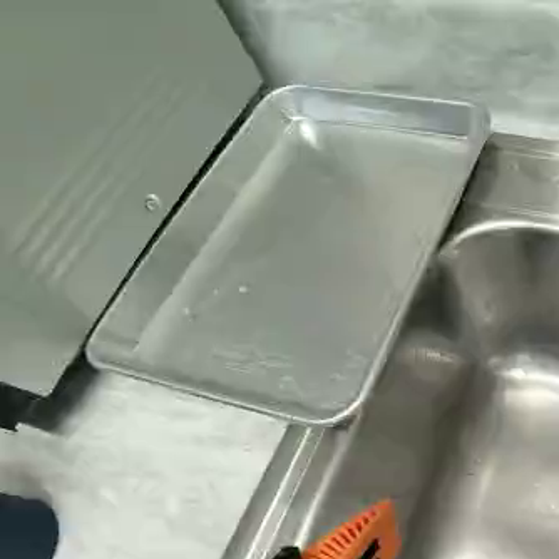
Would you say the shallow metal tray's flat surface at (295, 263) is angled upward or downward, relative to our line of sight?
Upward
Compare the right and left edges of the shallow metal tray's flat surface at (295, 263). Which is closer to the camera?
The right edge
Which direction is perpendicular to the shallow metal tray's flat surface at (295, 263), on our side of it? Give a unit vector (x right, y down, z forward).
(-0.52, -0.58, -0.62)
